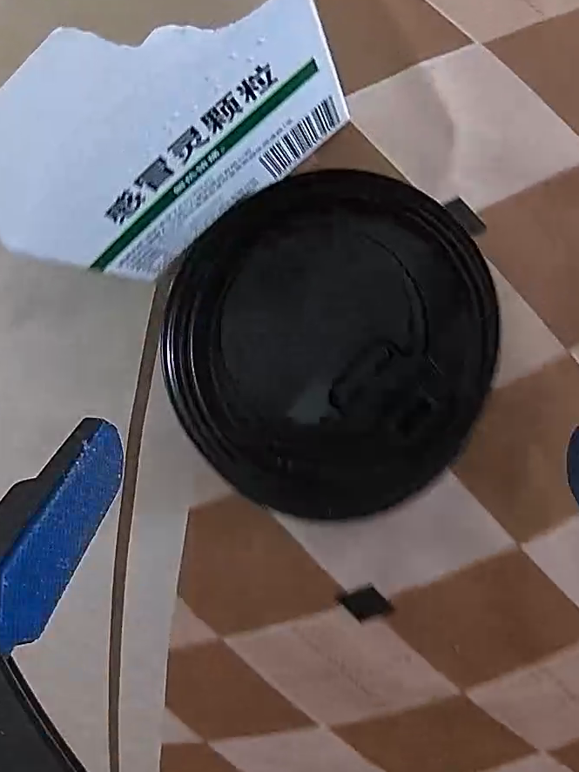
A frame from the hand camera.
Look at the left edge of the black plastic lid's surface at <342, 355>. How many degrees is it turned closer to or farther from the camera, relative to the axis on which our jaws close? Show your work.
Normal (right, down, forward): [-0.23, 0.11, -0.97]
Line between the fingertips: [0.99, 0.01, -0.10]
Result: 8 degrees farther from the camera
